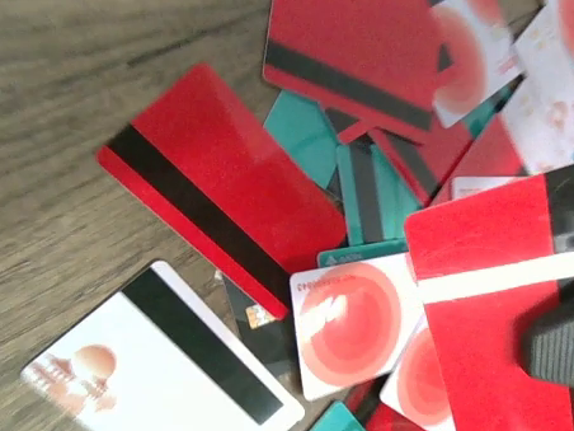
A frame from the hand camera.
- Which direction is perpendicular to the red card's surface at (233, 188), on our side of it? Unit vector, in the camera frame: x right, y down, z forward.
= x=0.46, y=-0.10, z=-0.88
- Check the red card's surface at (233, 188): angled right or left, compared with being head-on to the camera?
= right
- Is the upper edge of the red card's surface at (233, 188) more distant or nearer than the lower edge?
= more distant
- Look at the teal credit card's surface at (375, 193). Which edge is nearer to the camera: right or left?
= the left edge
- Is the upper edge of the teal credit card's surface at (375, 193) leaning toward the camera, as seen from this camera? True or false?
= false
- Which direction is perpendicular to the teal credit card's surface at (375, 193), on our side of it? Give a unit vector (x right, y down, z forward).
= x=0.45, y=-0.11, z=-0.89
